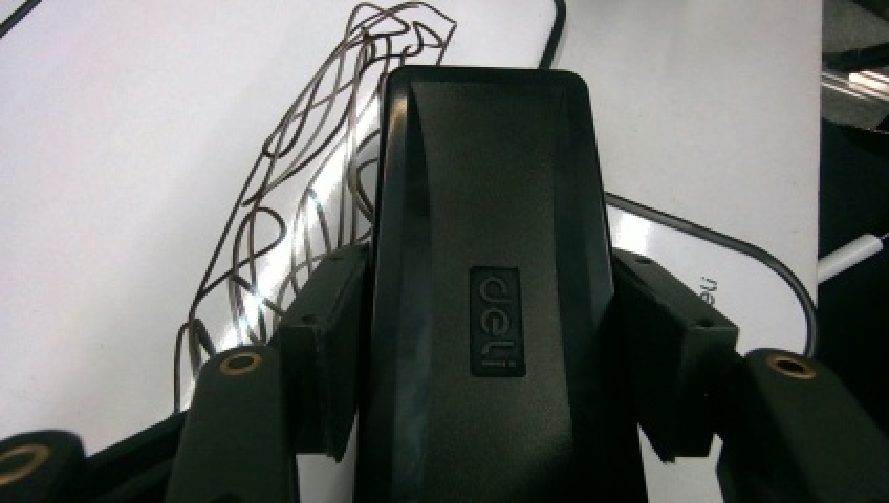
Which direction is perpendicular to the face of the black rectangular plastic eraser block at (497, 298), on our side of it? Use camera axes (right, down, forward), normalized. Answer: [0.05, -0.37, -0.93]
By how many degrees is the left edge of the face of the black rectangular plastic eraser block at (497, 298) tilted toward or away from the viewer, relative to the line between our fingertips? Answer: 3 deg toward the viewer
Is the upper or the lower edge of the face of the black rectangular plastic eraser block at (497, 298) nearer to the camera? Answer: the lower edge
